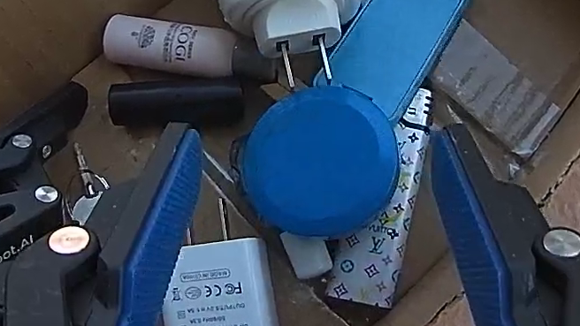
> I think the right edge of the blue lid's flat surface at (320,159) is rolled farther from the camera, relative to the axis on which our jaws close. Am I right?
No.
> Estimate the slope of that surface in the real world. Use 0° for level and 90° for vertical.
7 degrees.
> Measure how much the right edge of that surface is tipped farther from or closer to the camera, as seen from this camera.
Closer by 8 degrees.
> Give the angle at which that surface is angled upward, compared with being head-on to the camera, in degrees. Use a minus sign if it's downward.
9
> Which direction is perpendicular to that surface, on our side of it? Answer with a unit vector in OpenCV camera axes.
[-0.19, -0.14, -0.97]
